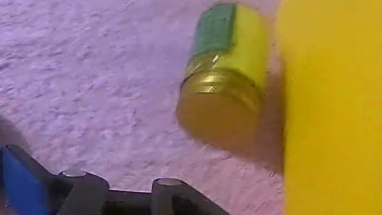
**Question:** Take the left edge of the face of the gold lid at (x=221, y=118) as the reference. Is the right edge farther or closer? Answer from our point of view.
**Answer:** closer

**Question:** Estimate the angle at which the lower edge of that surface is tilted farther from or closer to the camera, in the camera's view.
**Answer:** 47 degrees farther

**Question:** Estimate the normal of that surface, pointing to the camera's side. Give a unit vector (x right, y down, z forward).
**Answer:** x=-0.17, y=0.71, z=-0.68

